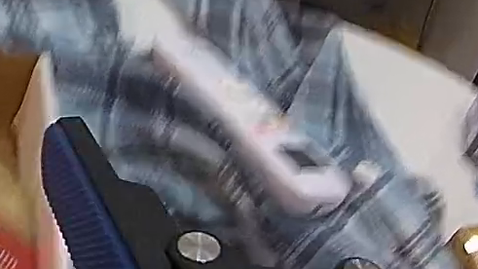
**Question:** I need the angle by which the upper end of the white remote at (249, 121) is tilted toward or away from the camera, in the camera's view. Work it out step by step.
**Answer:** Ends: upper (165, 28); lower (328, 215)
Axis, lower to upper (right, down, forward): (-0.50, -0.56, 0.66)
Result: away from the camera by 44 degrees

